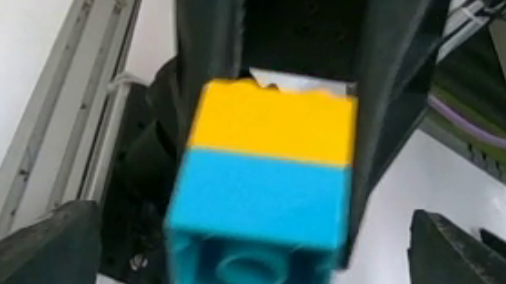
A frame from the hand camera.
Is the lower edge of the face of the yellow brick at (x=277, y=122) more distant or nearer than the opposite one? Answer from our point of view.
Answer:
Nearer
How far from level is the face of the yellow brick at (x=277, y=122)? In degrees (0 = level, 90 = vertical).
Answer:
35 degrees
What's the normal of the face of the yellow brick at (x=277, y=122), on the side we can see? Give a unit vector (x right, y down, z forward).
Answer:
(0.04, -0.66, -0.75)
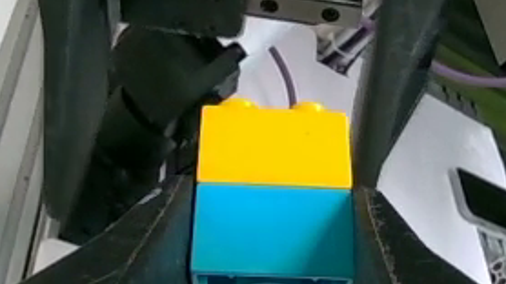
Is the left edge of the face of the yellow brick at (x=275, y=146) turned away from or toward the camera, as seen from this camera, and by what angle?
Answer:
Toward the camera by 6 degrees
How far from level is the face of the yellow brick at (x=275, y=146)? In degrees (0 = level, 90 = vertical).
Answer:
31 degrees
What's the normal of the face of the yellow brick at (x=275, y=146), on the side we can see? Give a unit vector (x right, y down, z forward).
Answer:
(0.06, -0.56, -0.83)
